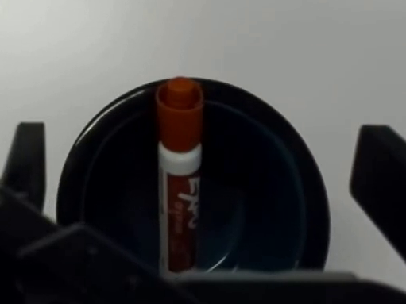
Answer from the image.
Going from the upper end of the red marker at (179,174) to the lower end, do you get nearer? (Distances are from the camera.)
no

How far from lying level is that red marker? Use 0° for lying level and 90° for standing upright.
40°

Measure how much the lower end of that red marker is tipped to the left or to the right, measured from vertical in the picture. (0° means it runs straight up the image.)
1° to the left

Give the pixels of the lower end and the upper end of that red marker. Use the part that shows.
(178,275) and (180,78)

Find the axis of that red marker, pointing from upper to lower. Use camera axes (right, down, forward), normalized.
x=-0.04, y=0.80, z=0.60

